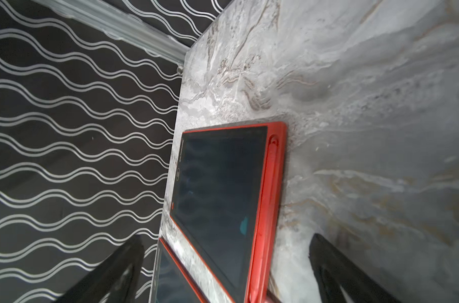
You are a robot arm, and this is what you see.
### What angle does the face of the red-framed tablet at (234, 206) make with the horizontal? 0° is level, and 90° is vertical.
1 deg

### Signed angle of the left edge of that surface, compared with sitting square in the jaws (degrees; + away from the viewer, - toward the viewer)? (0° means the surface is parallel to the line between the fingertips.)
54

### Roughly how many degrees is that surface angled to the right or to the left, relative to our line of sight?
to the left by 52 deg

